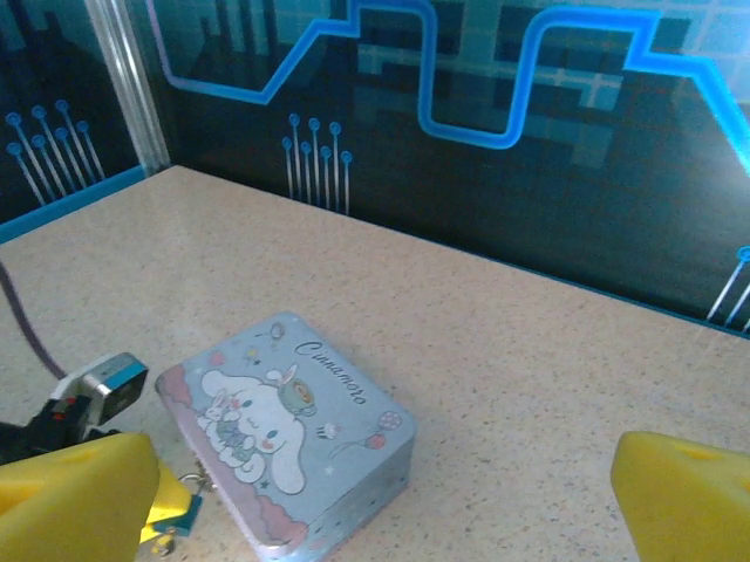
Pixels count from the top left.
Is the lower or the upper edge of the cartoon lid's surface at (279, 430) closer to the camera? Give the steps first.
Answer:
Normal (right, down, forward): x=0.00, y=-0.78, z=-0.62
Result: Lower
